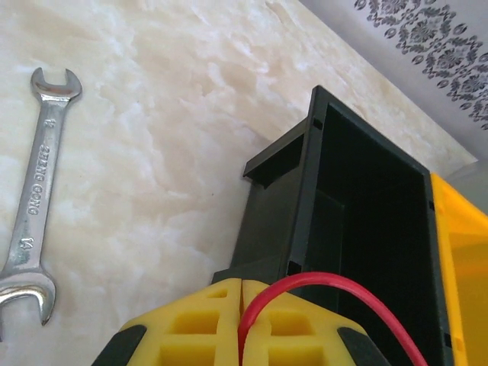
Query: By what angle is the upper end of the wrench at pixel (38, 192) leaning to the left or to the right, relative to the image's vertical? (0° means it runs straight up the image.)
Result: 9° right.
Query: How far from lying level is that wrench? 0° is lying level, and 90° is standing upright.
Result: 0°.
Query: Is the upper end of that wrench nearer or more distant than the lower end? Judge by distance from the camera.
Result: More distant.
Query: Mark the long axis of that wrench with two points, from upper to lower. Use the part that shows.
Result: (57, 66) and (17, 328)
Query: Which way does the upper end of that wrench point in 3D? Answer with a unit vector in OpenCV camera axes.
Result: x=-0.11, y=-0.92, z=0.37
